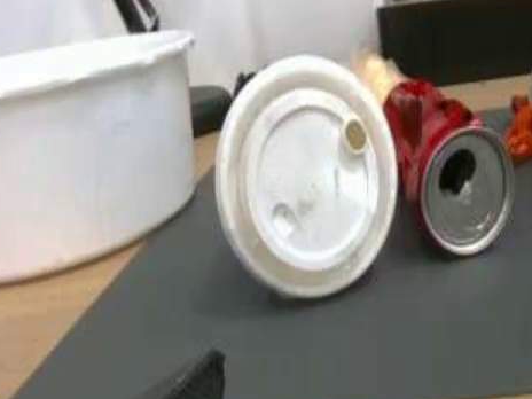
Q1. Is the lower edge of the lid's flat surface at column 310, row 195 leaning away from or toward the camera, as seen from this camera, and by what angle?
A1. 0°

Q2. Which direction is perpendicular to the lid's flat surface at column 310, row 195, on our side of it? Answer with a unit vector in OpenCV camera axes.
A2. [0.02, 0.01, -1.00]

